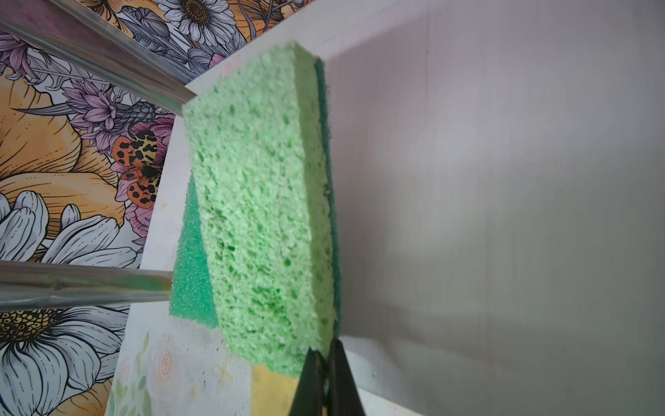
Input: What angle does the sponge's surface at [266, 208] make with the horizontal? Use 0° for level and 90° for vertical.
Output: 22°.
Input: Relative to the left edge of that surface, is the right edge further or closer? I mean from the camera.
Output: Closer.
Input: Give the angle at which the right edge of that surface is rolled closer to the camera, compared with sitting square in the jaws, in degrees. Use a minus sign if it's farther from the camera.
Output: 31
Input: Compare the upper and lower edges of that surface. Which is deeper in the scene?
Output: The lower edge.
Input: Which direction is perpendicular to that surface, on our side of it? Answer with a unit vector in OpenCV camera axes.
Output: (-0.48, 0.14, -0.87)
